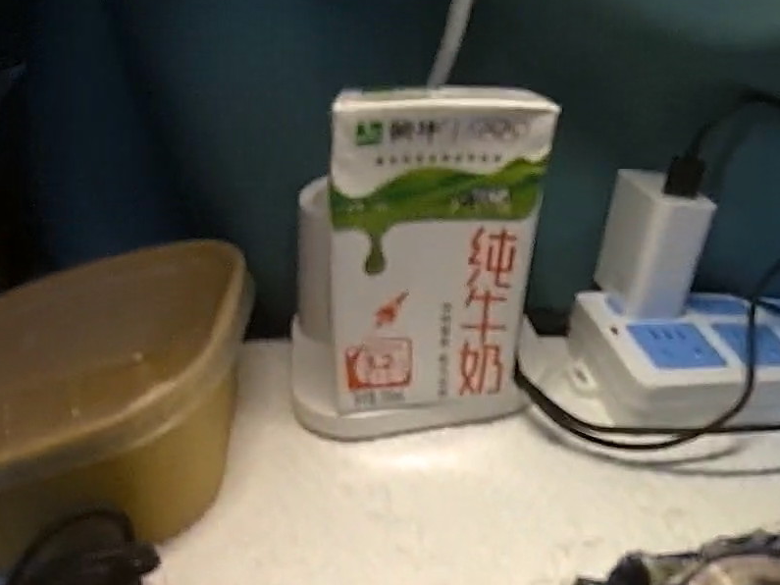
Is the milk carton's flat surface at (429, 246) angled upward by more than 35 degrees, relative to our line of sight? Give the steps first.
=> Normal (right, down, forward): x=0.03, y=0.42, z=-0.91
Result: no
